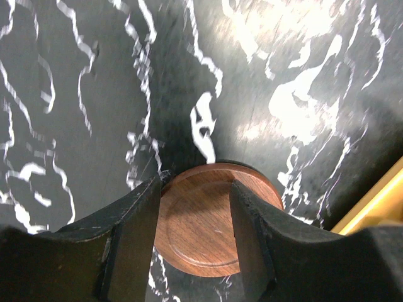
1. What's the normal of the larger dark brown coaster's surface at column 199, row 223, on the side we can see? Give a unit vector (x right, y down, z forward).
(0.06, 0.36, -0.93)
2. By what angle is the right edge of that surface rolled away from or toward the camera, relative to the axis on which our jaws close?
Away from the camera by 3°.
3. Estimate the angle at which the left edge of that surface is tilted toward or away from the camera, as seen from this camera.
Toward the camera by 4°.
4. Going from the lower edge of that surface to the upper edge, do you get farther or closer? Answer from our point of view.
Closer.
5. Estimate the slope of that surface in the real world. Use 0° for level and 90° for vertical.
1°.
